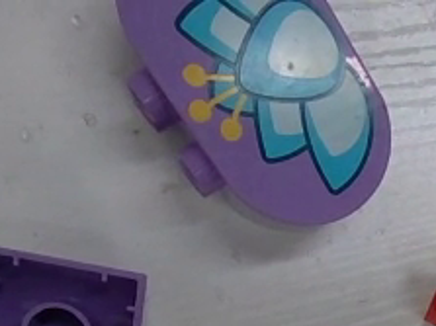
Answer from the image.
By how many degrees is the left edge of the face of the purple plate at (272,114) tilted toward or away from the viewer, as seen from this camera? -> 5 deg toward.
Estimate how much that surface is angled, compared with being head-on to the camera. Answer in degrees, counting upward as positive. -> 9
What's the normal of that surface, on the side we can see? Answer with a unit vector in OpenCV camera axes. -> [0.03, -0.11, -0.99]
